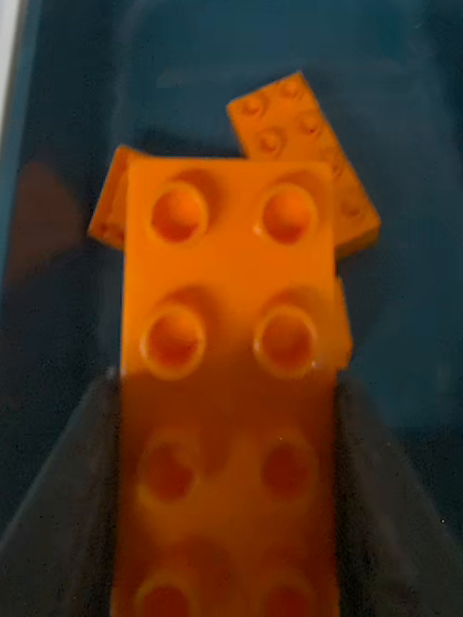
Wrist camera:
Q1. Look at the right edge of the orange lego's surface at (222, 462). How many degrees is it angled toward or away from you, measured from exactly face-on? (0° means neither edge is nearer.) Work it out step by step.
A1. Normal (right, down, forward): x=0.01, y=-0.08, z=-1.00
Result: 0°

